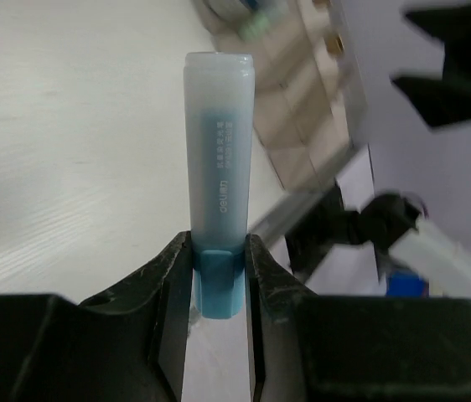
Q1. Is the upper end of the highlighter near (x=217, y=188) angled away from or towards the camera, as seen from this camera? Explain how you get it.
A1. Ends: upper (x=215, y=53); lower (x=220, y=318)
Axis, lower to upper (right, down, forward): x=0.01, y=-0.90, z=-0.44
Result: towards the camera

